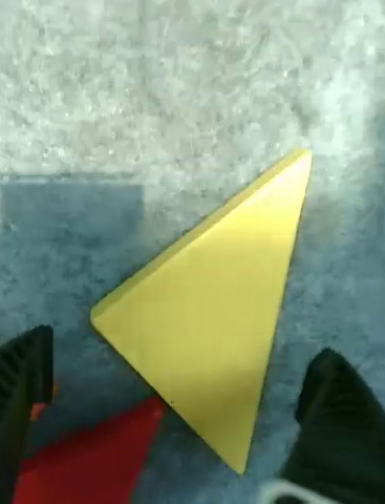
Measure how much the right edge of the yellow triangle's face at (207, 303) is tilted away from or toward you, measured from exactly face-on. Away from me by 16 degrees
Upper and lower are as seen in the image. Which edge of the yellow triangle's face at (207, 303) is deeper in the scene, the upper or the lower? The lower edge
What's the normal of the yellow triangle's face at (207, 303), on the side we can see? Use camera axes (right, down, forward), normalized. (0.23, 0.27, -0.93)
